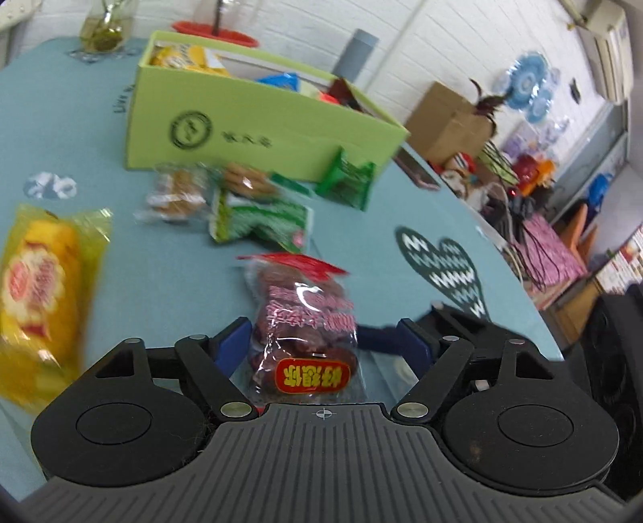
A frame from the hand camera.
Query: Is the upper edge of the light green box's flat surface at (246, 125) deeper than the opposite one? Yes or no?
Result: no
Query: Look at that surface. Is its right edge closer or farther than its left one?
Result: farther
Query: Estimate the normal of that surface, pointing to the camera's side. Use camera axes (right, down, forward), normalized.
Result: x=0.40, y=0.78, z=-0.48
